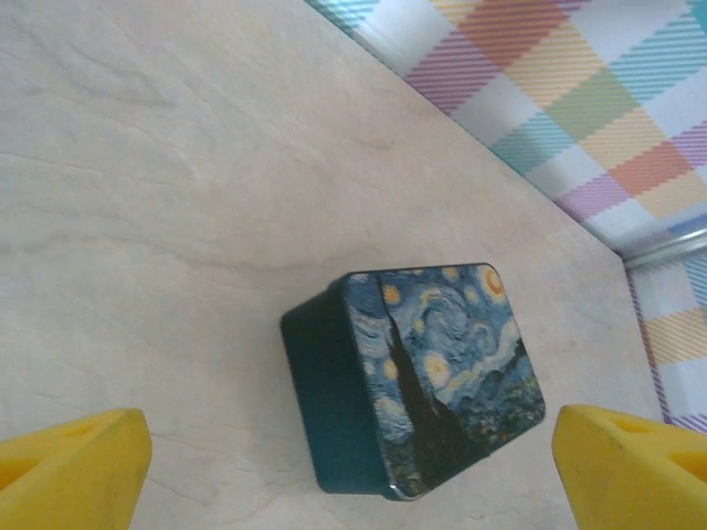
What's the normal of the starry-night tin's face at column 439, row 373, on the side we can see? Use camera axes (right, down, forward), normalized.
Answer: (0.61, -0.36, -0.70)
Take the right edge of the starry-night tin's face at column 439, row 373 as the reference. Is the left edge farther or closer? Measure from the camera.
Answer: Closer.
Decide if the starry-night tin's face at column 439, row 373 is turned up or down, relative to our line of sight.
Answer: Up.
